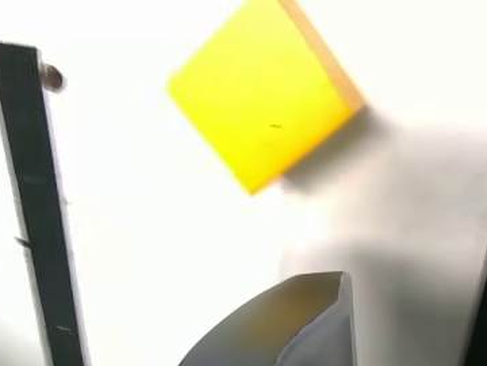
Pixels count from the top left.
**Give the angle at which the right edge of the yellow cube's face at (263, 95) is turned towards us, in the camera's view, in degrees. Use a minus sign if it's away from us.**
15

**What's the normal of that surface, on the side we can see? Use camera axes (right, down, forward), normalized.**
(-0.28, 0.24, -0.93)

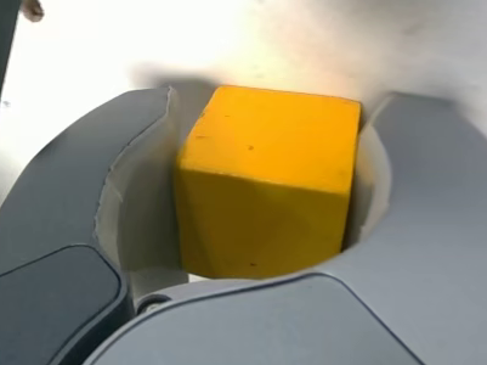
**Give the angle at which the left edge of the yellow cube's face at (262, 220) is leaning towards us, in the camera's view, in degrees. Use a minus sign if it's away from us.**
-16

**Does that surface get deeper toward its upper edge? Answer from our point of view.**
No.

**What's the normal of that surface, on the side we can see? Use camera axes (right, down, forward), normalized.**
(-0.25, 0.56, -0.79)

